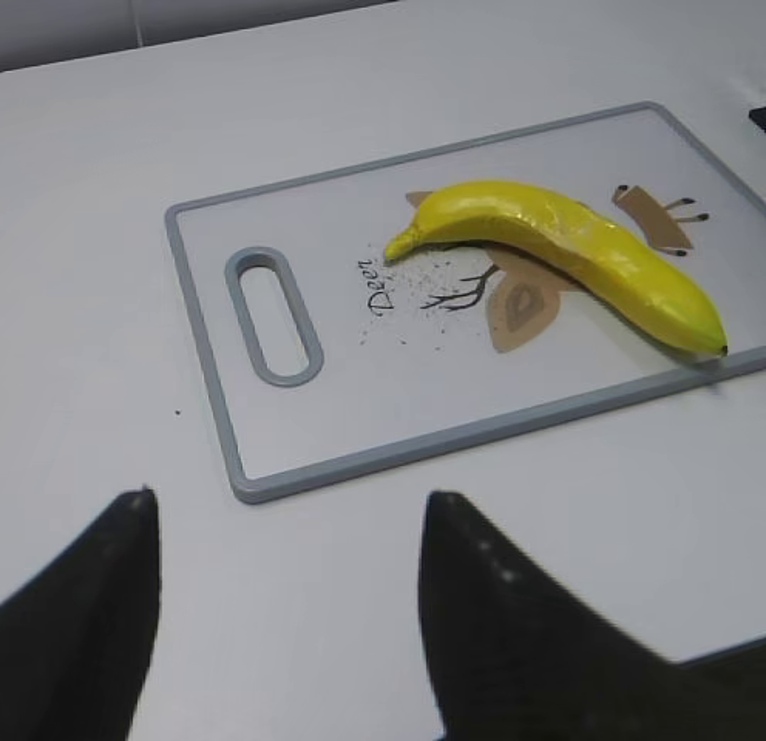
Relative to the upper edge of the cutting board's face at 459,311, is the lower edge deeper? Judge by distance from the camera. No
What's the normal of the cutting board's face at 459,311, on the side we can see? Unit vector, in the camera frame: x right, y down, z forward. [0.06, -0.60, -0.80]
